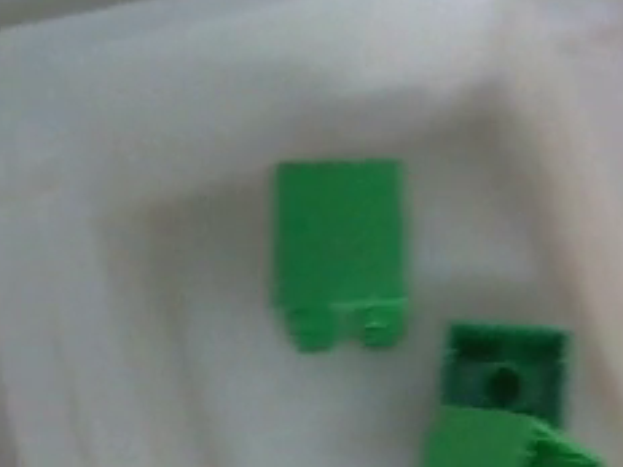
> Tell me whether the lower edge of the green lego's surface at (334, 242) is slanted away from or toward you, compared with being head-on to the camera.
Toward me.
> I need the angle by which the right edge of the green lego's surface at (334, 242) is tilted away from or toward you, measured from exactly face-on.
Toward me by 4°.
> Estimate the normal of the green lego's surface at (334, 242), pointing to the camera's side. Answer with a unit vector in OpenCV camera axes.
(-0.08, -0.33, -0.94)
